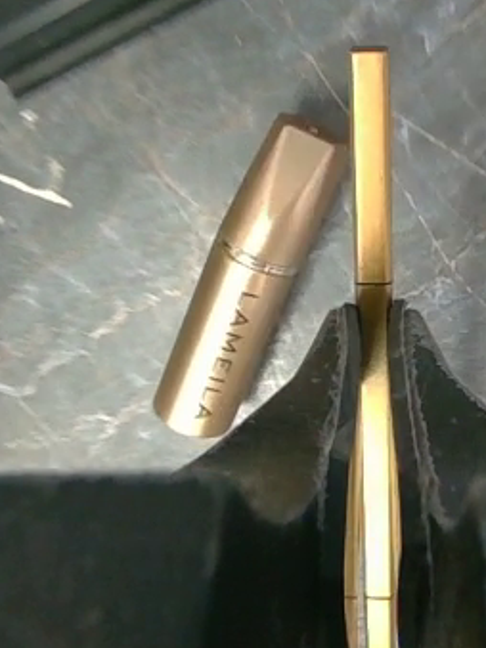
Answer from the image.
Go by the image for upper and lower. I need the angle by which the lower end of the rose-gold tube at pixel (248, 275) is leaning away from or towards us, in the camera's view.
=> away by 19°
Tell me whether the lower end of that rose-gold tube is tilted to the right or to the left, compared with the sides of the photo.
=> left
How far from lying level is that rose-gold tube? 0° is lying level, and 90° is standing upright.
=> 2°
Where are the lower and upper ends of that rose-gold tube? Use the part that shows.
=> (186, 434) and (308, 121)
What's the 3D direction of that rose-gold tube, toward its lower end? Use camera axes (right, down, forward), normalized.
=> [-0.33, 0.87, 0.37]
